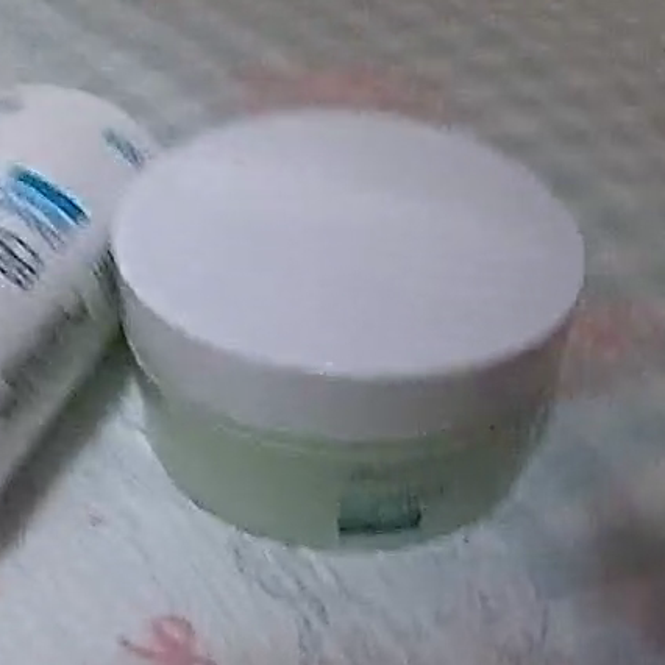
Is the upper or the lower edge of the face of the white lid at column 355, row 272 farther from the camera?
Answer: Upper.
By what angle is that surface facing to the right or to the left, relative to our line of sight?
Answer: 7 degrees right.
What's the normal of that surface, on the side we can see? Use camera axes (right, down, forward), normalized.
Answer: [0.06, -0.74, -0.67]
